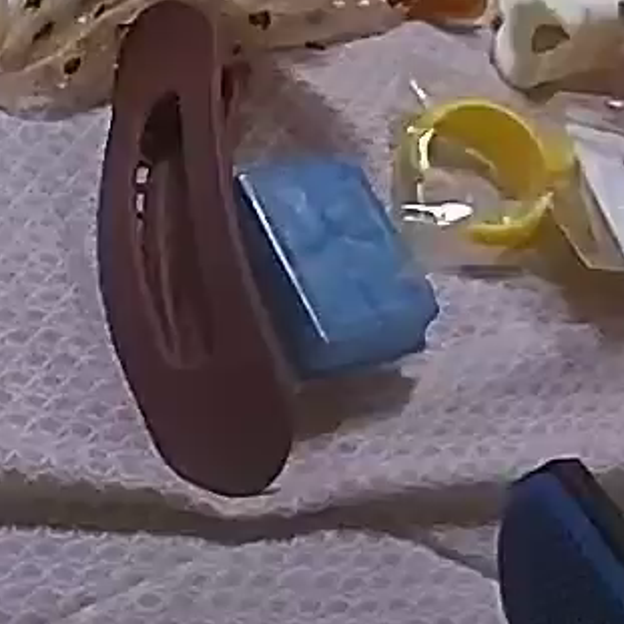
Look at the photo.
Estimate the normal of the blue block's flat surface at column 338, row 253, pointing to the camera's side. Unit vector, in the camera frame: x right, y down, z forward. x=0.33, y=-0.52, z=-0.79
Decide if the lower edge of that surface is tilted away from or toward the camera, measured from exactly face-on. Toward.
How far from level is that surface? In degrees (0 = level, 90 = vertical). 1°.
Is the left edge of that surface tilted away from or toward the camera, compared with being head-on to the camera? Toward.
